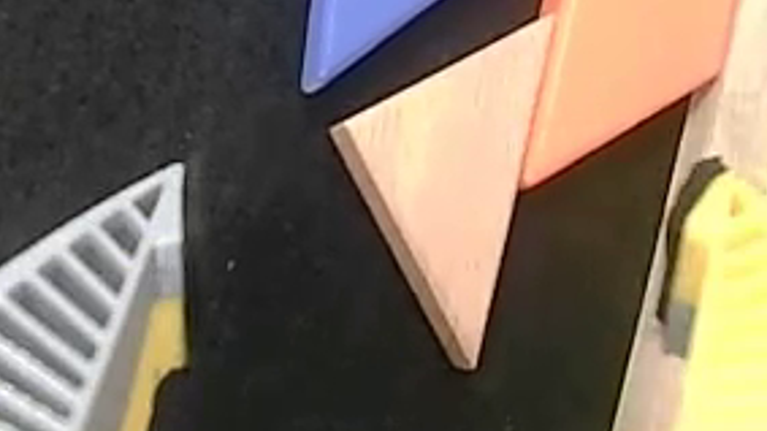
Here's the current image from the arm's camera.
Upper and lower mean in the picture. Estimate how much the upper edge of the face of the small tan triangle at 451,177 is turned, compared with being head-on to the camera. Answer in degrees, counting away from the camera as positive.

-1

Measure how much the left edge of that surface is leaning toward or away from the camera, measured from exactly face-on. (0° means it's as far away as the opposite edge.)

27 deg toward

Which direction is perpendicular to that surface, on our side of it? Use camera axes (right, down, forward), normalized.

[0.41, 0.05, -0.91]

